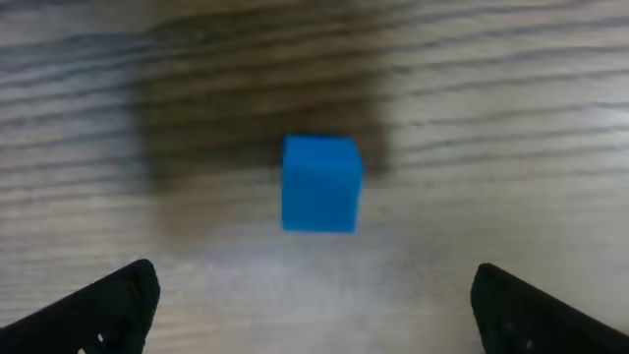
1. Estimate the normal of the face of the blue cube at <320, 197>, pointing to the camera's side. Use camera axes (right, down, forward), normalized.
x=0.02, y=0.38, z=-0.92
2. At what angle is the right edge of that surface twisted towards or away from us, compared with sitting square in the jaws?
2° away
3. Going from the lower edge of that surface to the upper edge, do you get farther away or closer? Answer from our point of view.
Closer
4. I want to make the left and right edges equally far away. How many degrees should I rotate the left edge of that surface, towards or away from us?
Turn it 3° away from us
